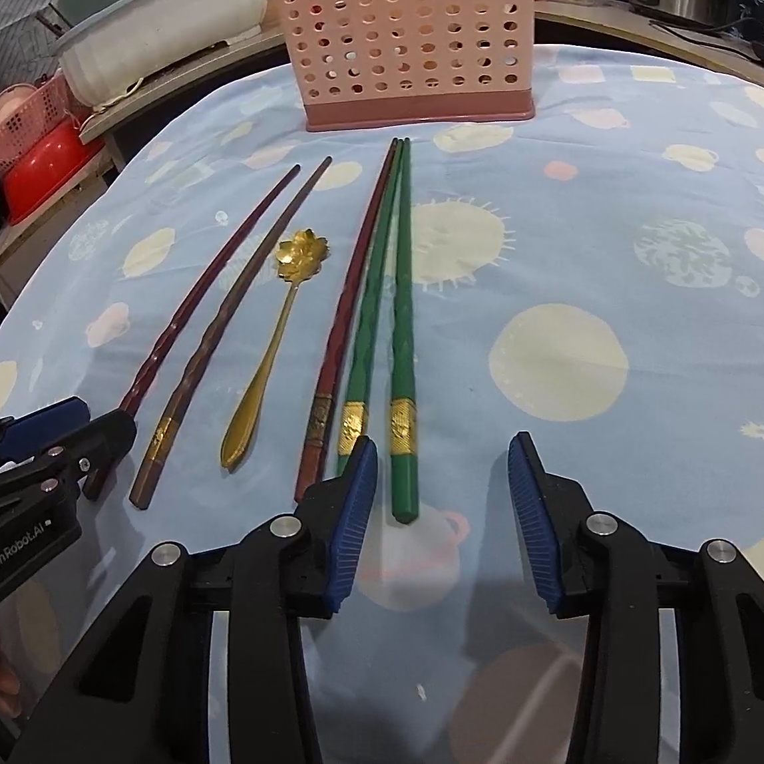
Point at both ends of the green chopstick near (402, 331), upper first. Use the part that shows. (407, 139) and (404, 524)
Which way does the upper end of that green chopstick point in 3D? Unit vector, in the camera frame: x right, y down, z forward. [0.03, -0.85, 0.53]
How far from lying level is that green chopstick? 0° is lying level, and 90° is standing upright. 1°
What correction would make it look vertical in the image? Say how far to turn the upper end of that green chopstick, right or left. 0°
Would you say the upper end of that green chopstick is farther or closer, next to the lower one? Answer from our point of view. farther
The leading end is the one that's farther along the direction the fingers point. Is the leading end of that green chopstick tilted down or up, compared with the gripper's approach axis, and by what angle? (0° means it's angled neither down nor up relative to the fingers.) 38° up
